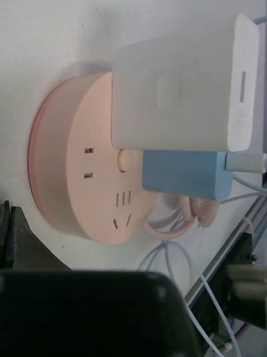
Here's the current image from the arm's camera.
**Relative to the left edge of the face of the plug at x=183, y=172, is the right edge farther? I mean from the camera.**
No.

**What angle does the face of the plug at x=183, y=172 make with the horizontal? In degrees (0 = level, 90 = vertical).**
89 degrees.

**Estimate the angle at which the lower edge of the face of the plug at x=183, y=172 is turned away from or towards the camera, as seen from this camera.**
5 degrees towards.

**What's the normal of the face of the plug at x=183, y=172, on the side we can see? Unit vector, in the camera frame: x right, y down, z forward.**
(-0.48, -0.07, -0.88)

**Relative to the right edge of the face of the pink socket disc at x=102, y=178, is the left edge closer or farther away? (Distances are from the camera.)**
Closer.

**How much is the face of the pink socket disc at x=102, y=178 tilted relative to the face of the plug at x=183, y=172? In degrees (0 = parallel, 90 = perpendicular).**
88 degrees.

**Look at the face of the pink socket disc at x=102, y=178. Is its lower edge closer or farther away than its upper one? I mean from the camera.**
Farther away.

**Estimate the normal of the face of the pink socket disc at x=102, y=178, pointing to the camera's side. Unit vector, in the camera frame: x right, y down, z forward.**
(0.85, 0.11, -0.51)

